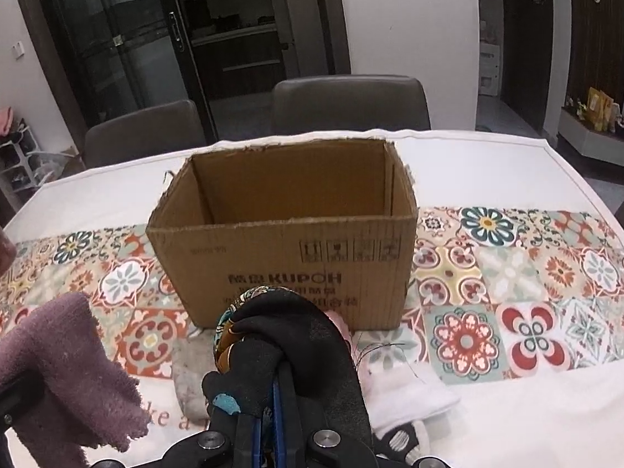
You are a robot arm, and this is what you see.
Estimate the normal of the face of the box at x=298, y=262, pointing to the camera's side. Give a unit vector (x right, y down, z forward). (-0.05, 0.66, -0.75)
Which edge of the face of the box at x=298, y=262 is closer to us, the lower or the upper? Upper.
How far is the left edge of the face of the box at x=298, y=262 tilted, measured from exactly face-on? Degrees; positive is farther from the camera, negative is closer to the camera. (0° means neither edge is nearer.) 6
